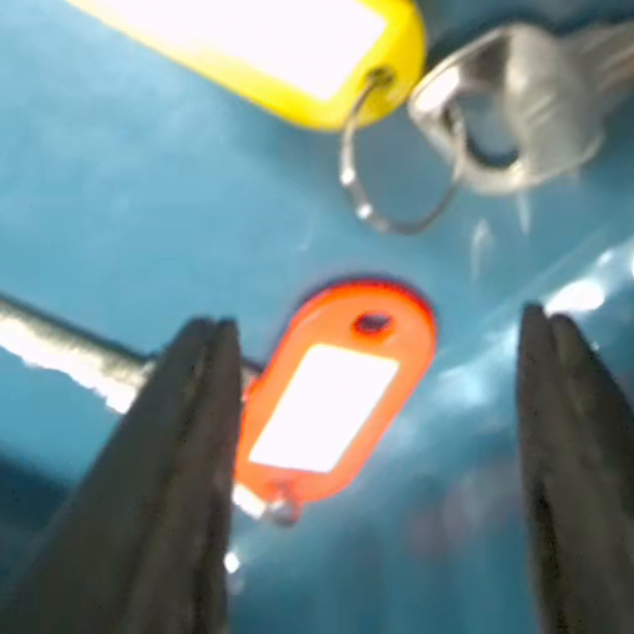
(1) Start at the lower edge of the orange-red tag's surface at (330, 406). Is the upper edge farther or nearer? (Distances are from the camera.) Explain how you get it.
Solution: Normal (right, down, forward): [-0.05, 0.80, -0.60]
Result: Nearer.
